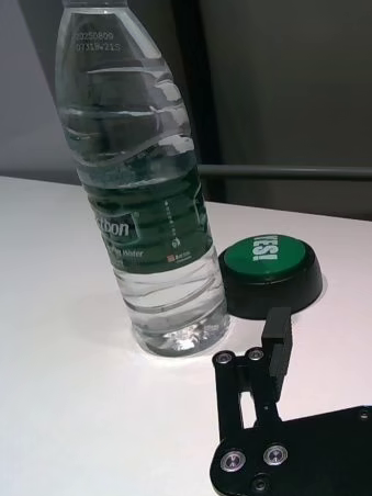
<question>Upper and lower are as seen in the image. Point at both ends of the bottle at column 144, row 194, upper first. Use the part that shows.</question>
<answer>column 82, row 0 and column 195, row 352</answer>
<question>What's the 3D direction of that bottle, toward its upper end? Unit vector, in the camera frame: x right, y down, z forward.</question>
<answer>(-0.23, -0.88, -0.41)</answer>
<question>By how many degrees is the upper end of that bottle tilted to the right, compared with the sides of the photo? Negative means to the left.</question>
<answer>-18</answer>
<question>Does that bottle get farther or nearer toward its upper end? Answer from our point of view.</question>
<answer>Nearer</answer>
